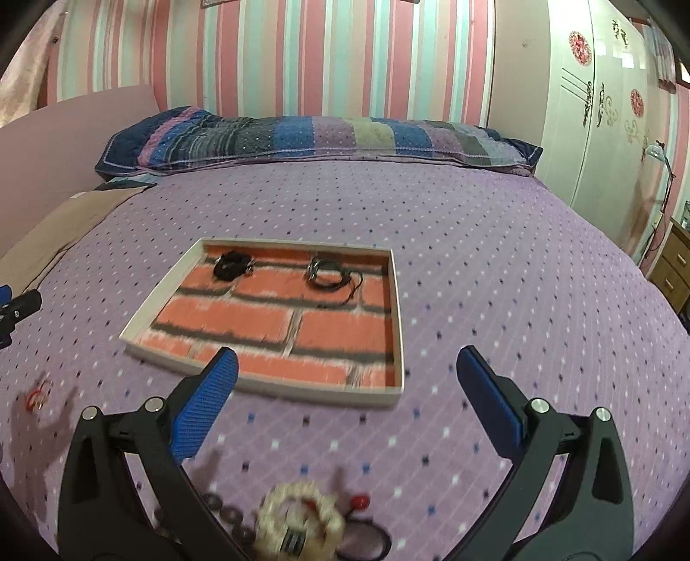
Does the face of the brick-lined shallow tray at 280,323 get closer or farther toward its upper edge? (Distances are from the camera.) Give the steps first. Normal (right, down, forward): x=0.04, y=-0.78, z=-0.63
Result: Farther.
